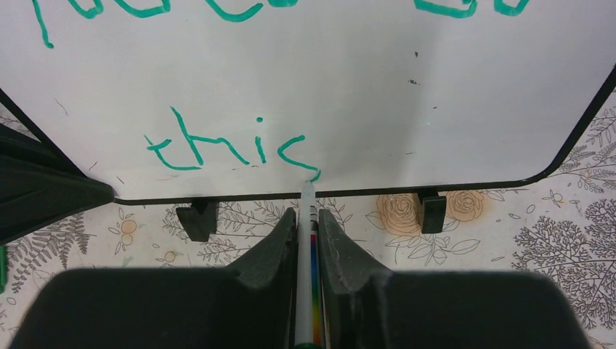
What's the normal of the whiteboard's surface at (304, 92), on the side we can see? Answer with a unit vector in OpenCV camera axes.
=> [-0.10, 0.71, -0.70]
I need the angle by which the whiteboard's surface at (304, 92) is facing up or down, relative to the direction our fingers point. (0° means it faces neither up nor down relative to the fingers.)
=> 4 deg up
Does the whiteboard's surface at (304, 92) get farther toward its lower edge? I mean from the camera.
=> yes
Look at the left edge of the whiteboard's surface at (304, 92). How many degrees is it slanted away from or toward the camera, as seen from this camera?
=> 7 deg away
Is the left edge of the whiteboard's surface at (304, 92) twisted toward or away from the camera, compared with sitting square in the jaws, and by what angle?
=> 5 deg away
